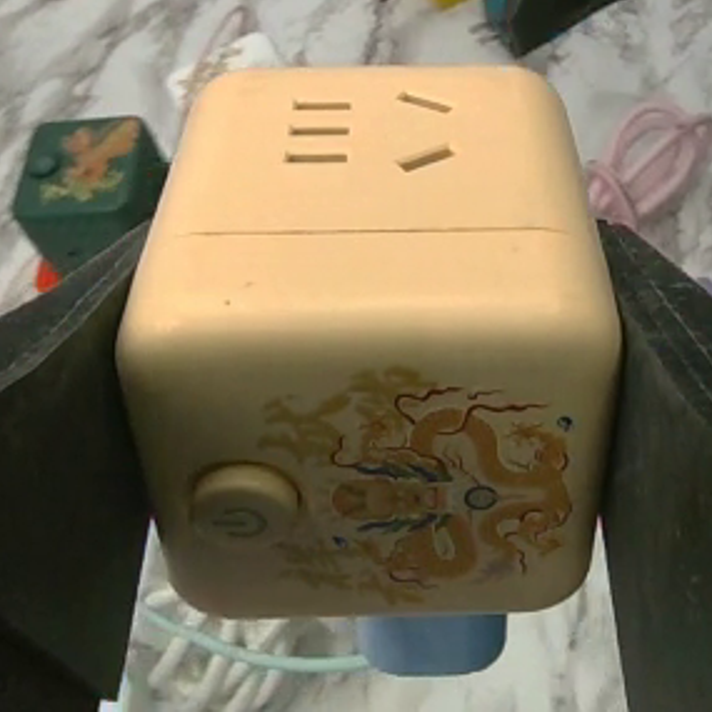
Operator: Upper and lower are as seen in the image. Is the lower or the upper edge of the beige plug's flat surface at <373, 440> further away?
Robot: Lower
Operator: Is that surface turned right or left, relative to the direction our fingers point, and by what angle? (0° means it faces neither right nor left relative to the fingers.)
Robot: 1 degree right
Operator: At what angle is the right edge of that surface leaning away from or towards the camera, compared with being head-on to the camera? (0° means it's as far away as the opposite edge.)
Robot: 3 degrees towards
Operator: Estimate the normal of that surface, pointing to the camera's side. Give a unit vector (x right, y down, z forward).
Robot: (-0.05, 0.66, -0.75)
